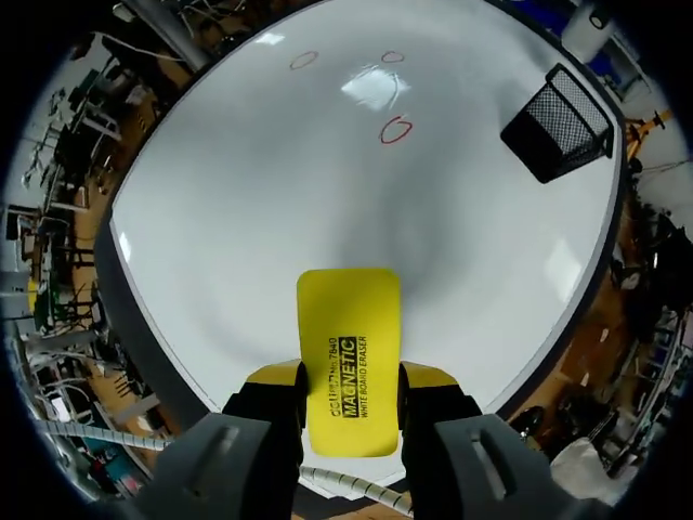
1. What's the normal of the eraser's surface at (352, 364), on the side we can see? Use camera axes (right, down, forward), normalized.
[-0.09, -0.12, -0.99]
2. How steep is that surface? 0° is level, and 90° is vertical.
5°
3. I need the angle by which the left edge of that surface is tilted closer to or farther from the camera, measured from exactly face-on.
farther by 4°
